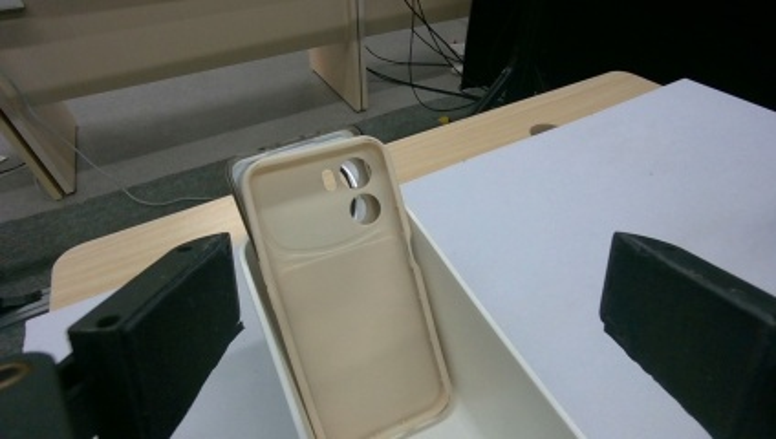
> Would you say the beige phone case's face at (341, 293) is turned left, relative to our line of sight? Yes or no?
No.
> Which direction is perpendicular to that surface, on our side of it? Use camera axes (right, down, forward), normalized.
(0.29, -0.03, -0.96)
